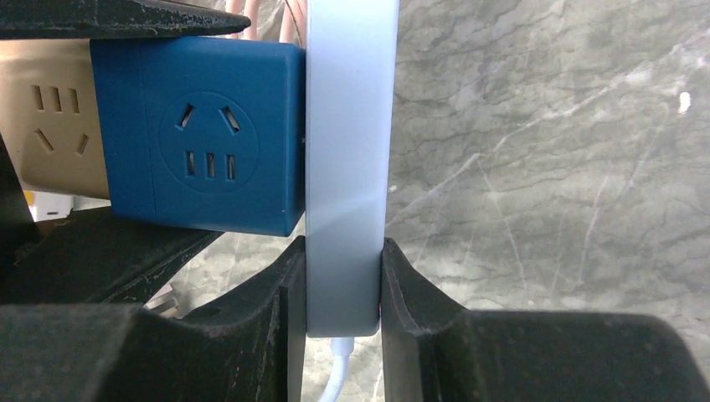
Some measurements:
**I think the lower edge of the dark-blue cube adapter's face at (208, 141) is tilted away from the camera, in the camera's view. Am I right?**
Yes

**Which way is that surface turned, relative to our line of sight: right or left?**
Left

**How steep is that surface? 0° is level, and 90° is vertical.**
23°

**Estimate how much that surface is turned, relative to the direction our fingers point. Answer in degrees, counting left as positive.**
4

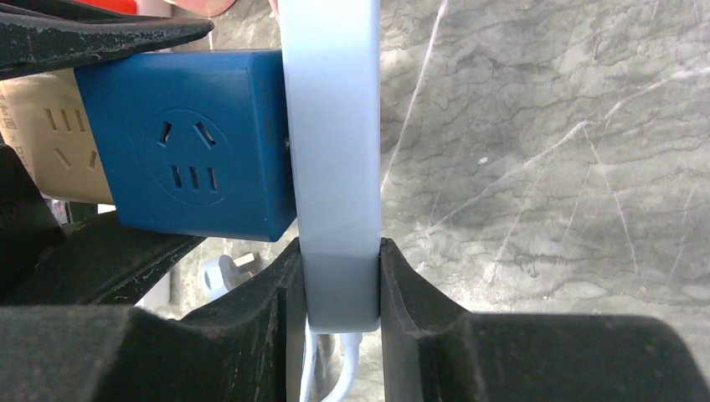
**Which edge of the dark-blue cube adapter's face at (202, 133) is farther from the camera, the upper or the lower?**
Lower

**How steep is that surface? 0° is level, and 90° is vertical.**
27°

